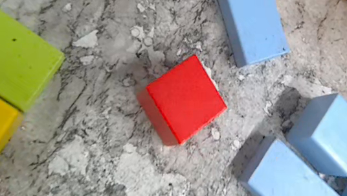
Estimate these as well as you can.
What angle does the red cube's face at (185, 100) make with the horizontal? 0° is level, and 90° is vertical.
3°

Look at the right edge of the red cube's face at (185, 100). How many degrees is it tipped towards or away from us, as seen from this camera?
17° away

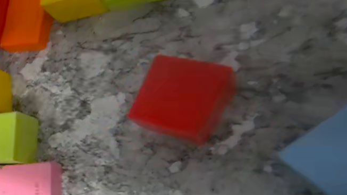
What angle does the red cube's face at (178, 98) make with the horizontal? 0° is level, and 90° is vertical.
1°

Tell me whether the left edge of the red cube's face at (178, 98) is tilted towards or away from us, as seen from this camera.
away

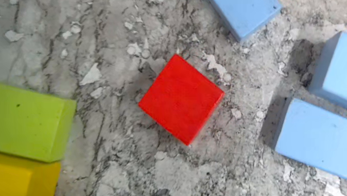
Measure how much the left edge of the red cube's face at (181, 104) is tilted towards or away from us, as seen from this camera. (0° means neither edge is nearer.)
3° away

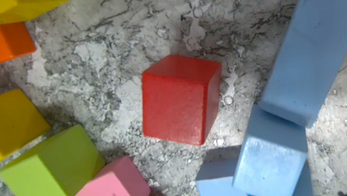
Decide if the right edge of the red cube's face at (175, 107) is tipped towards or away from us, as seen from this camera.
towards

